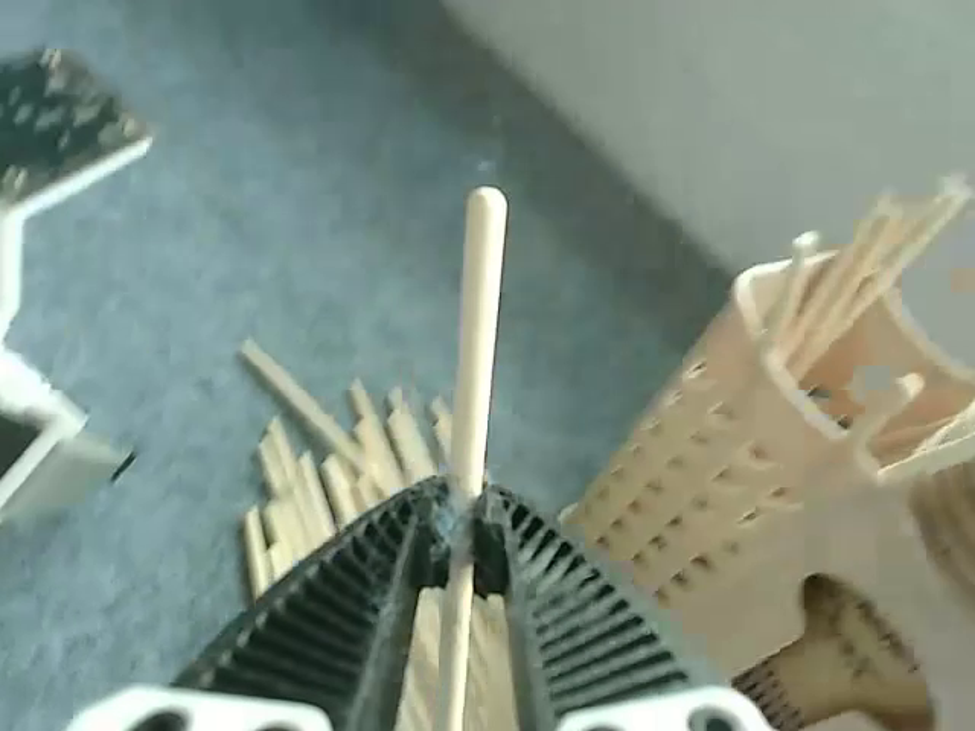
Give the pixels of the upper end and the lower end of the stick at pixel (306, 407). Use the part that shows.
(243, 343) and (365, 470)
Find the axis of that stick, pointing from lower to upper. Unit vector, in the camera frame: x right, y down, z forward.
x=-0.70, y=-0.63, z=0.34
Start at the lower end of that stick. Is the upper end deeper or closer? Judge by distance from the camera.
Deeper.
